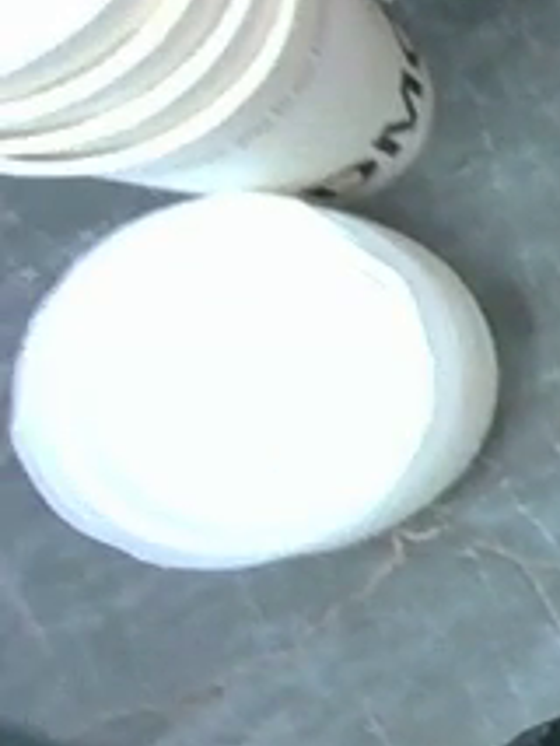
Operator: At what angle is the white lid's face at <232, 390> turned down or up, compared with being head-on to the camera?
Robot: 1 degree up.
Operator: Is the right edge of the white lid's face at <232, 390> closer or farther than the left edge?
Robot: Closer.
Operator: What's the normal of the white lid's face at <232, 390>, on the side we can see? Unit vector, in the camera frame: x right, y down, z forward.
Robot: x=-0.46, y=-0.03, z=-0.89
